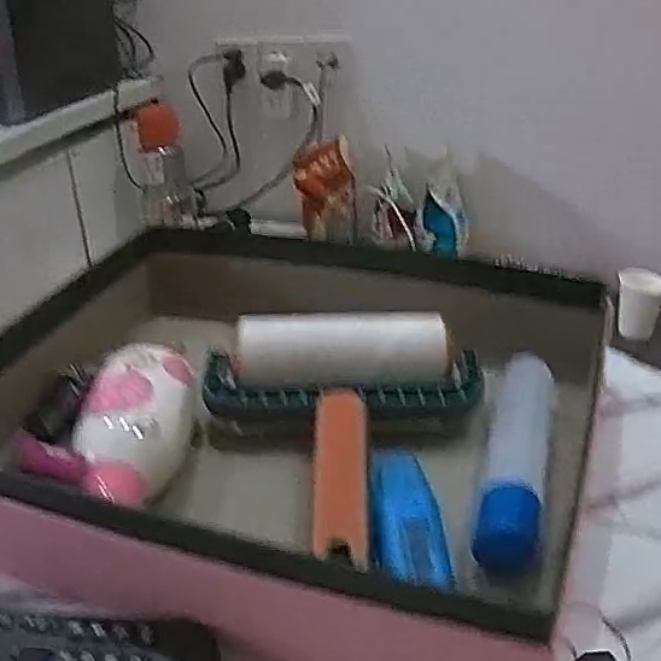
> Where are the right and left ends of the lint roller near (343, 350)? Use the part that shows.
(454, 350) and (233, 351)
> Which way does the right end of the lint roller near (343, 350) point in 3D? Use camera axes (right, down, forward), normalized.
[1.00, -0.01, -0.04]
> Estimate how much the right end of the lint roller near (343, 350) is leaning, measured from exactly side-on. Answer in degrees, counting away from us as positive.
-1
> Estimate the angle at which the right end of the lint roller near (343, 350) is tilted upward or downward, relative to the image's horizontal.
0 deg
